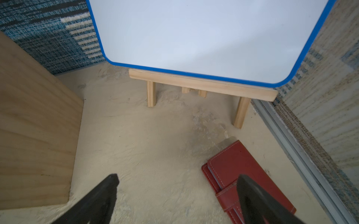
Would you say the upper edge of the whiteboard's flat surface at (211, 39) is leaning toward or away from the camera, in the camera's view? Toward the camera.
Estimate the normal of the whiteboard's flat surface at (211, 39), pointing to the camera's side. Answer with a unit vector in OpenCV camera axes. [-0.28, 0.58, -0.76]
